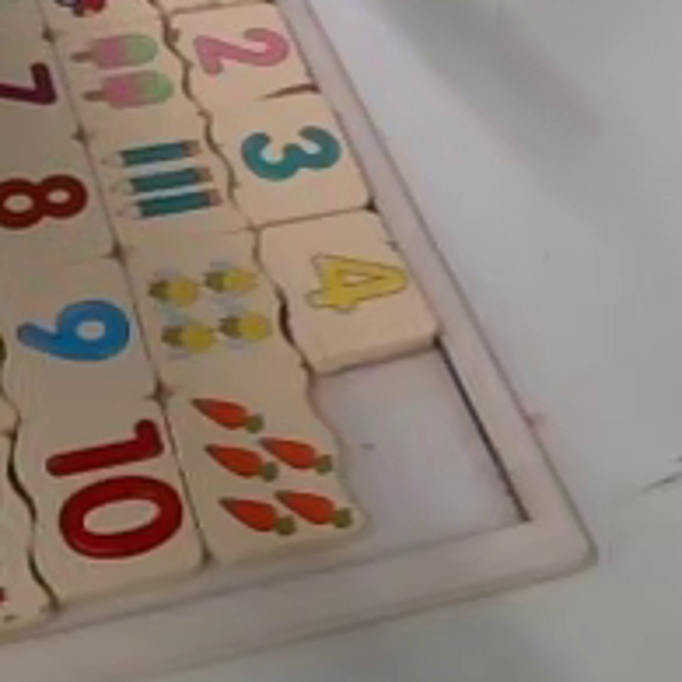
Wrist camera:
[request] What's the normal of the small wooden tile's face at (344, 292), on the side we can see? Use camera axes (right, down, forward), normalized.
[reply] x=0.12, y=-0.62, z=-0.77
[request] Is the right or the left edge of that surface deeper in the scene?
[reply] Right.
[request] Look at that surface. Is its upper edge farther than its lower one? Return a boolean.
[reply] True
